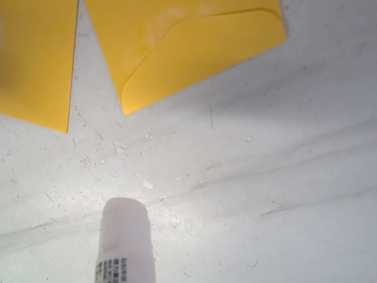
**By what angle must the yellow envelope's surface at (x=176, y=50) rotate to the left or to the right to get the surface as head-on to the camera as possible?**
Turn it right by 4 degrees.

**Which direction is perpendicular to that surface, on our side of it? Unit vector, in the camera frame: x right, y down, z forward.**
x=-0.01, y=0.16, z=-0.99

